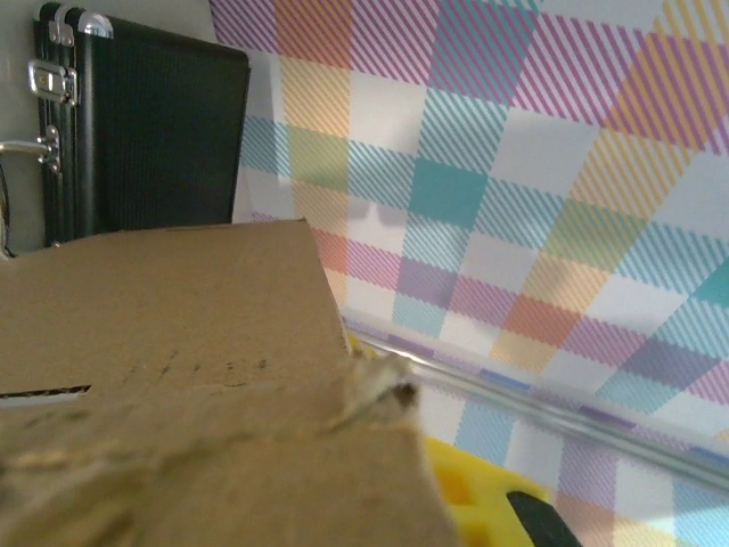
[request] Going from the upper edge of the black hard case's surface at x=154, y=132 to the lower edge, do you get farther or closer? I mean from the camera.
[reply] Farther
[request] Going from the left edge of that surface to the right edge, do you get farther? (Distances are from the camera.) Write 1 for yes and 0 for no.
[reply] 1
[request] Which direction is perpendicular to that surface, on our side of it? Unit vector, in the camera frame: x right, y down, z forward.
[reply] [0.91, 0.33, -0.24]
